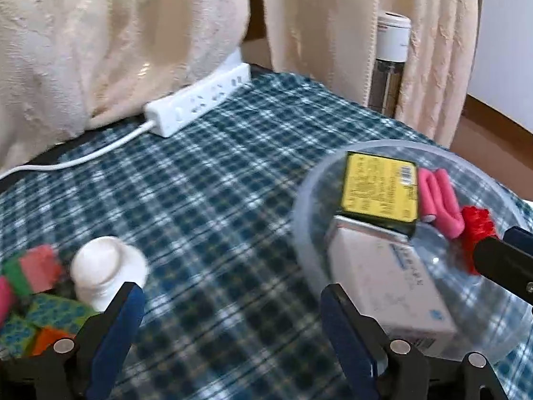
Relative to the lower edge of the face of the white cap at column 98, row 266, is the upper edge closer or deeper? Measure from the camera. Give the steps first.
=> Normal (right, down, forward): [0.06, -0.72, -0.70]
Result: deeper
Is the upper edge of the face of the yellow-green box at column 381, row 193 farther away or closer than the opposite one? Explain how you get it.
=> Normal (right, down, forward): [-0.16, -0.61, -0.77]
Result: farther away
